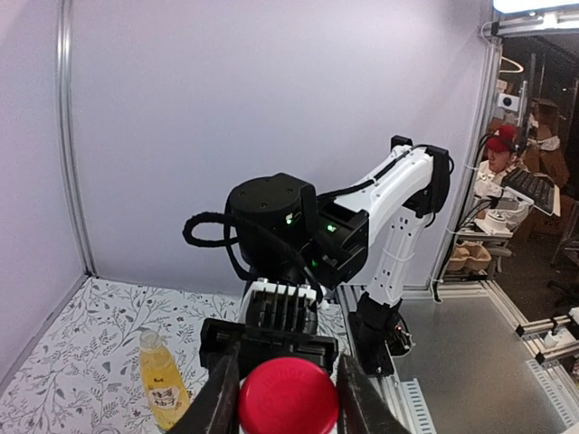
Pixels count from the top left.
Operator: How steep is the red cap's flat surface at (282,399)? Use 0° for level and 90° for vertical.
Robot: 21°.
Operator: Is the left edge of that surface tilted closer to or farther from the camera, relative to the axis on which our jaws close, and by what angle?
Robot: Closer by 3°.
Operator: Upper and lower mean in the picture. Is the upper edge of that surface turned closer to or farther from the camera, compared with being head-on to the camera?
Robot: Farther.
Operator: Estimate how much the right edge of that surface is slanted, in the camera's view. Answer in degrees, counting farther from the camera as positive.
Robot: 2
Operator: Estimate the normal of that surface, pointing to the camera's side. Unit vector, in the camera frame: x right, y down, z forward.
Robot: x=0.05, y=-0.69, z=-0.72
